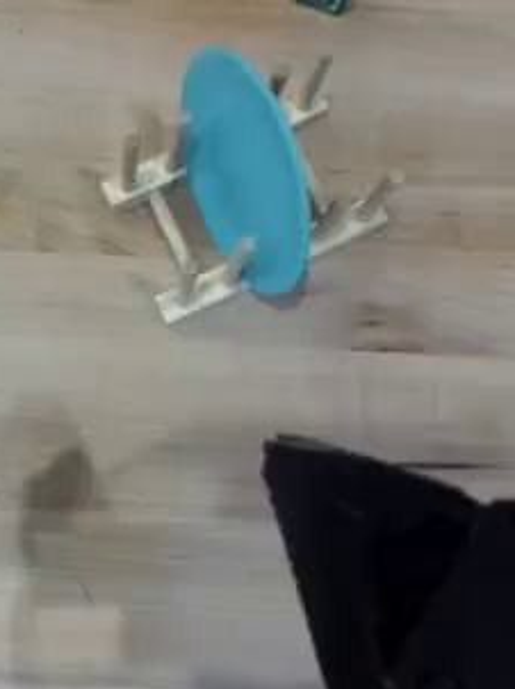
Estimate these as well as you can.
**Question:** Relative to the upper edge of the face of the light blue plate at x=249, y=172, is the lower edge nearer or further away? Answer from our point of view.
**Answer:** further away

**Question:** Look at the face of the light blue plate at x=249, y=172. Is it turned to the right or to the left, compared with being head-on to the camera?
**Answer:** left

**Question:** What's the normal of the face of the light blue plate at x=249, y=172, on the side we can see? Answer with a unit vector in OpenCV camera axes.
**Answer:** (-0.87, 0.32, -0.36)

